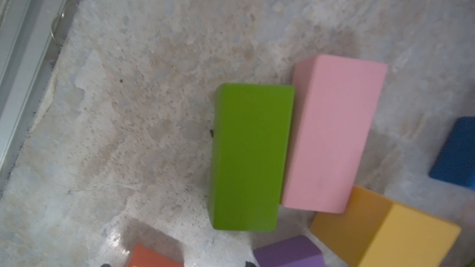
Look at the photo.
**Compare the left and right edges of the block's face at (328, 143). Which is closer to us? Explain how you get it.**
Normal (right, down, forward): x=0.25, y=0.09, z=-0.96
Result: left

